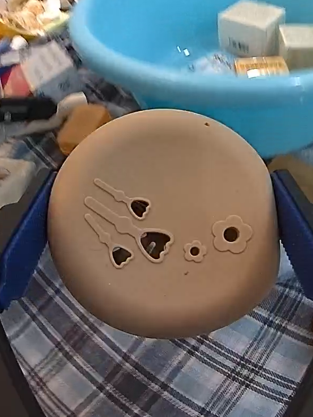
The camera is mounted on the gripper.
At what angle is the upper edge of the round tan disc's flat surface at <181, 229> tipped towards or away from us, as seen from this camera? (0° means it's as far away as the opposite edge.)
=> 6 deg away
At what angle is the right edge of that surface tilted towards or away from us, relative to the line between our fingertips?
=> 2 deg away
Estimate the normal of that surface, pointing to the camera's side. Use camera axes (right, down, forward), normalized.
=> (0.01, -0.17, -0.99)
